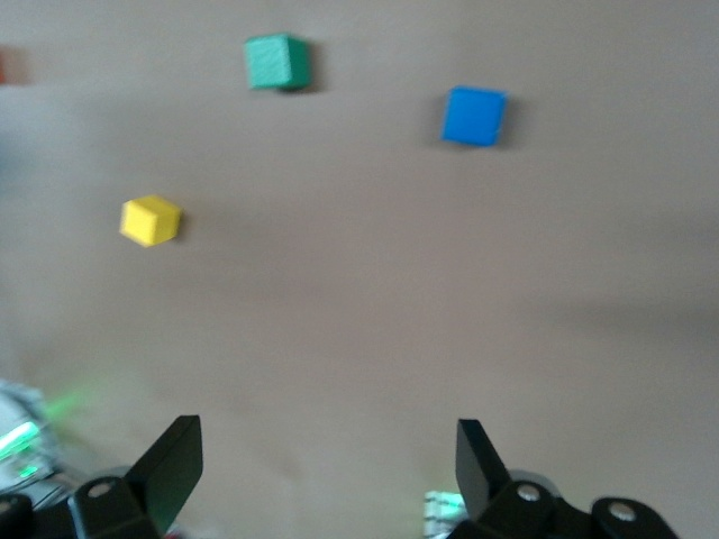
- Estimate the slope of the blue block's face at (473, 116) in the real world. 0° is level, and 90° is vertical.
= 0 deg
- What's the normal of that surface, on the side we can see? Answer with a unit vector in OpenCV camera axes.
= (-0.32, 0.33, -0.89)
